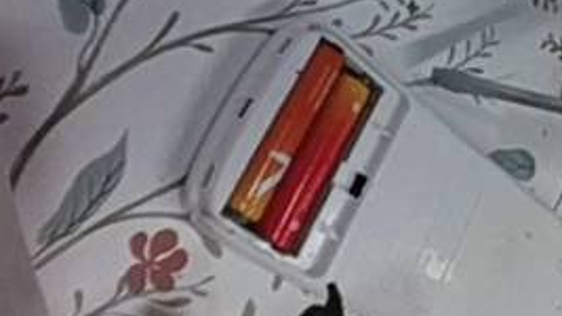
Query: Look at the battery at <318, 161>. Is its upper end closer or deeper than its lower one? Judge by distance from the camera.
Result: Deeper.
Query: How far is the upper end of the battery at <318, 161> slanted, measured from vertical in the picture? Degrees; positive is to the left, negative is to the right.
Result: -28
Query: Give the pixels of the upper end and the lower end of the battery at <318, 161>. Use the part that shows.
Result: <365, 76> and <272, 247>
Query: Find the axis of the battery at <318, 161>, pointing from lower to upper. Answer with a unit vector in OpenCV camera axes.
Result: [0.49, -0.86, 0.13]
